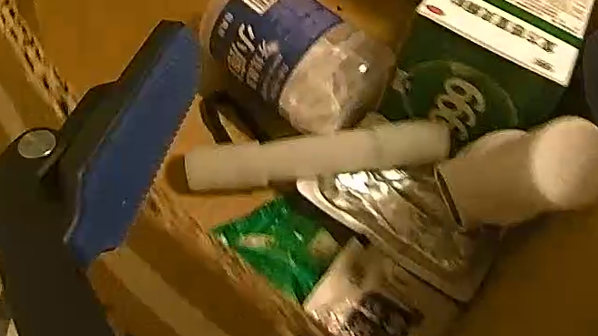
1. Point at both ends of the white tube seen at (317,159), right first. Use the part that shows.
(449,134) and (183,173)
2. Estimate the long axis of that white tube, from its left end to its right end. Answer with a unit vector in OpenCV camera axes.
x=0.99, y=-0.16, z=-0.03
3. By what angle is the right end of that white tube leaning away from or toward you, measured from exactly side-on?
0°
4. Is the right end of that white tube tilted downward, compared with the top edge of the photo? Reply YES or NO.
NO
